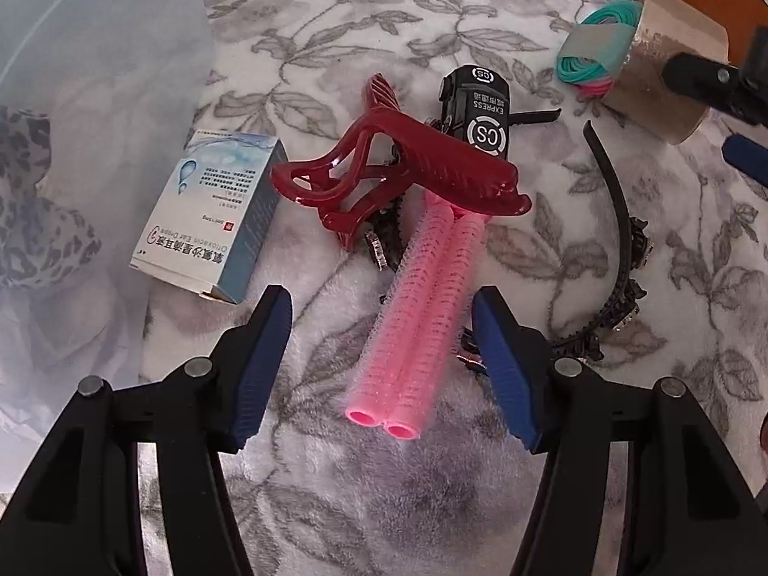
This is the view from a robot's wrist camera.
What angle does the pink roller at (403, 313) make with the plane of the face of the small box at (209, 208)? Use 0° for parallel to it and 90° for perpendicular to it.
10 degrees

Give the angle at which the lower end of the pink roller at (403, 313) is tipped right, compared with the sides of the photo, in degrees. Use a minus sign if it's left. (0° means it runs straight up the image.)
-20

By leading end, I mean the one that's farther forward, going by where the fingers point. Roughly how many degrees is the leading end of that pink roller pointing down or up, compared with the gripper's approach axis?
34 degrees up

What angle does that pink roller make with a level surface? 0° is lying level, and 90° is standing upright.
10 degrees

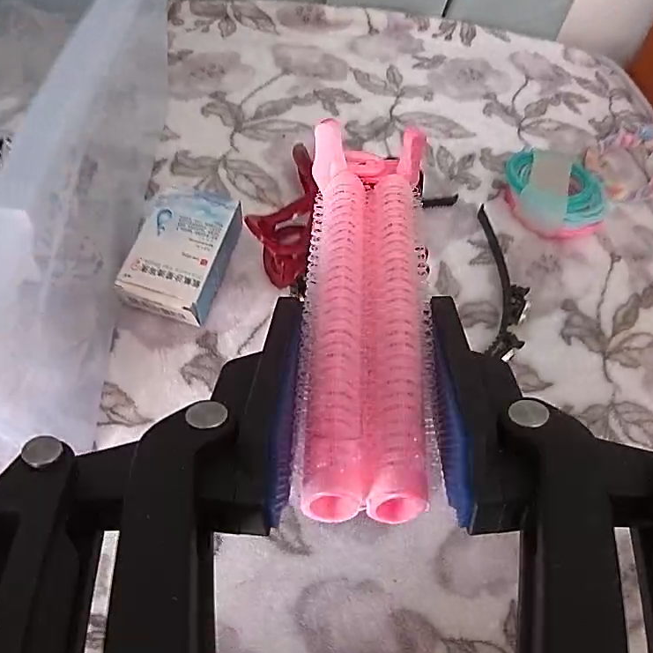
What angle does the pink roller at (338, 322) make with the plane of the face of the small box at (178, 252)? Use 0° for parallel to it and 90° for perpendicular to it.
4 degrees

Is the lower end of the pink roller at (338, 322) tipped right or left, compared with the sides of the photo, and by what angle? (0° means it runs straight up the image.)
2 degrees left

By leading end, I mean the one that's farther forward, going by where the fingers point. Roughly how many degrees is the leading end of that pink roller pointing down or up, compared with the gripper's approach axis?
27 degrees up

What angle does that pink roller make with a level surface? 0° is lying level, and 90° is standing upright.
5 degrees

